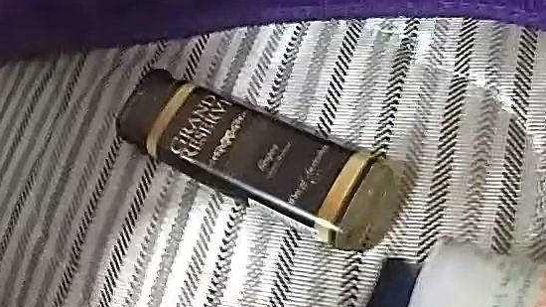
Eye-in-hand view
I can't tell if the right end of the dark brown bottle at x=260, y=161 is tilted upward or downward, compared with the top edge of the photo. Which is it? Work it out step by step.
Ends: right x=398, y=220; left x=125, y=97
Result: downward

